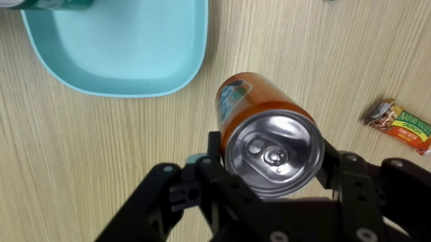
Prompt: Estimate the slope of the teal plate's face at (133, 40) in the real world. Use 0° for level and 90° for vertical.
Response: 0°

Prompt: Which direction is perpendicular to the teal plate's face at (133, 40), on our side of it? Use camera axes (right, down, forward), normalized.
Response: (0.06, 0.40, -0.91)

